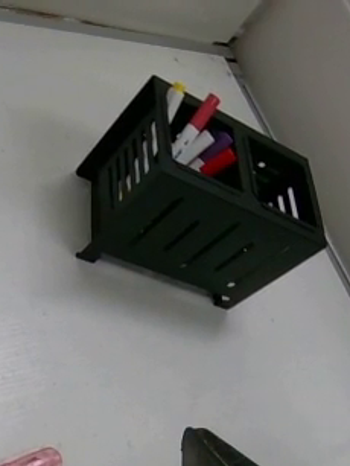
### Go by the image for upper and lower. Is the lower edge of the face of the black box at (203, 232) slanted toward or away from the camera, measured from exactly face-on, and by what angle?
53 deg away

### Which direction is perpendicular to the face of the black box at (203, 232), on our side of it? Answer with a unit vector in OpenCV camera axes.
[0.06, 0.79, -0.60]

